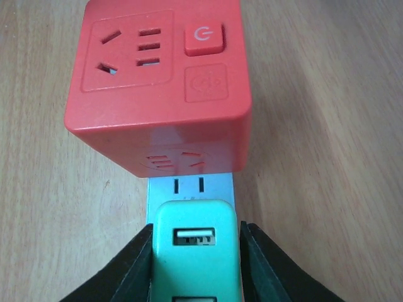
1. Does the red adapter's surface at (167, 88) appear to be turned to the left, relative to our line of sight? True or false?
true
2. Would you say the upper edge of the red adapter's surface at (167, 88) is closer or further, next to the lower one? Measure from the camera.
further
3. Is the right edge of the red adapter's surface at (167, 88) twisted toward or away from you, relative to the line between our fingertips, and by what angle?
8° toward
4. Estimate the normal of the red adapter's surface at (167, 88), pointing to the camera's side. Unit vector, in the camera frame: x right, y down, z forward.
[-0.14, -0.33, -0.93]
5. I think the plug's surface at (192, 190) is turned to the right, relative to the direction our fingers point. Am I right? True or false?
false
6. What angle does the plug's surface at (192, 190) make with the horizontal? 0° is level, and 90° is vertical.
5°
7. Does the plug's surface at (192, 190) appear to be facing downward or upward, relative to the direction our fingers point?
up
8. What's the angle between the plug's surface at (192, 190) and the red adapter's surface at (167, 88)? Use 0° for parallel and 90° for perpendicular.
4°
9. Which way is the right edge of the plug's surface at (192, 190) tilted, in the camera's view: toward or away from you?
toward
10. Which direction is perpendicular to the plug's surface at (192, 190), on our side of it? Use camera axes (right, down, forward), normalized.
[-0.13, -0.26, -0.96]
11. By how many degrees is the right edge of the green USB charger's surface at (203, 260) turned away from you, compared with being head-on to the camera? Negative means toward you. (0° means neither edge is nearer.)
-6
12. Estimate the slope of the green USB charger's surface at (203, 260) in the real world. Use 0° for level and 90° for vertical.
5°
